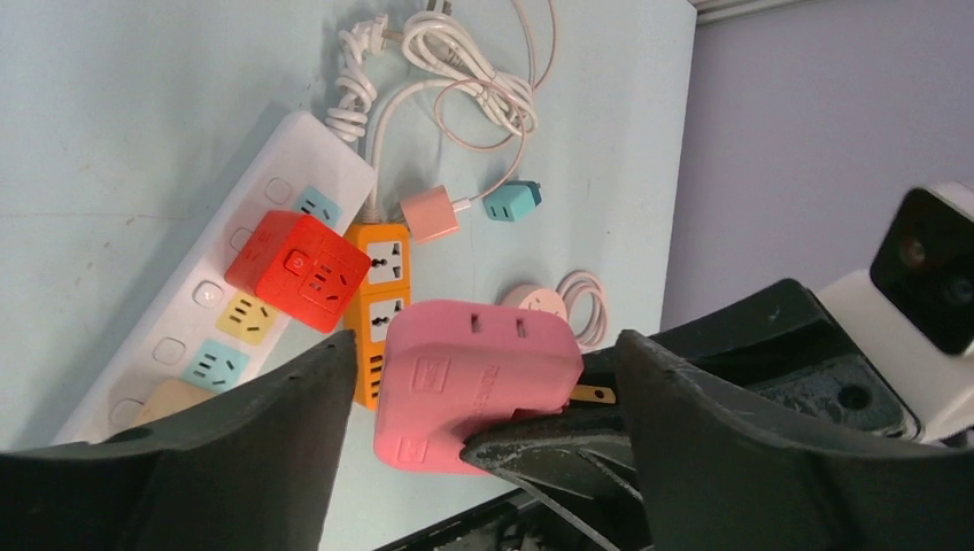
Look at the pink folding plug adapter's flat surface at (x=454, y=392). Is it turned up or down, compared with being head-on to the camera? Down.
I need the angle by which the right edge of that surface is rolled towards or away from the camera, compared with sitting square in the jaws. Away from the camera by 4°.
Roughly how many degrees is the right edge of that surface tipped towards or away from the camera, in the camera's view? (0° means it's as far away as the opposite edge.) Away from the camera by 3°.
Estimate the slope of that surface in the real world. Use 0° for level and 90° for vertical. 46°.
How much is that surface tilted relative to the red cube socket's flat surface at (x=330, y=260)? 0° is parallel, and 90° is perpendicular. 47°.
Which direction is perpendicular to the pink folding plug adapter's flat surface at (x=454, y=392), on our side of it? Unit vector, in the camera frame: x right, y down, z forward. x=0.07, y=0.62, z=-0.78
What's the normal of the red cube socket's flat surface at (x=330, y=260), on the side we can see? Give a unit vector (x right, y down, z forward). x=0.69, y=0.12, z=-0.71
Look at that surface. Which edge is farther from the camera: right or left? The right edge.
